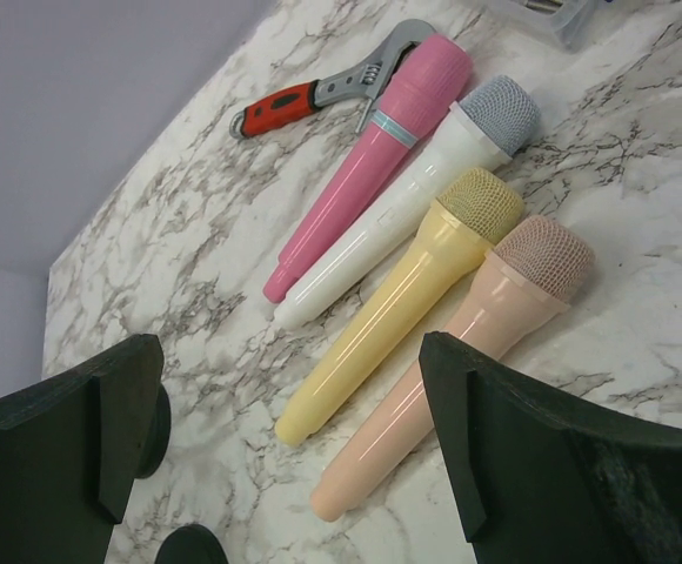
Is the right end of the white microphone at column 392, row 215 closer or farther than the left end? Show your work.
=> Ends: right column 522, row 88; left column 280, row 325
Axis, left to right (right, down, forward): (0.63, -0.60, -0.50)
Result: closer
